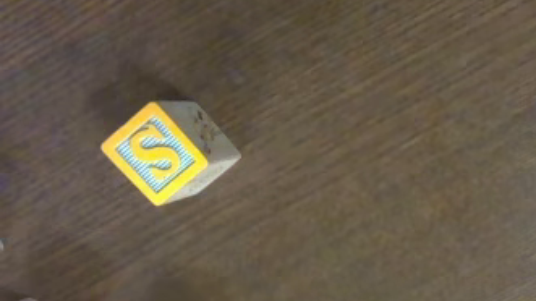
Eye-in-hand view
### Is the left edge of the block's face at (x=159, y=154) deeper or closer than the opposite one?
Deeper.

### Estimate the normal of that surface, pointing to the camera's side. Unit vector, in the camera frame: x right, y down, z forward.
x=-0.33, y=0.06, z=-0.94

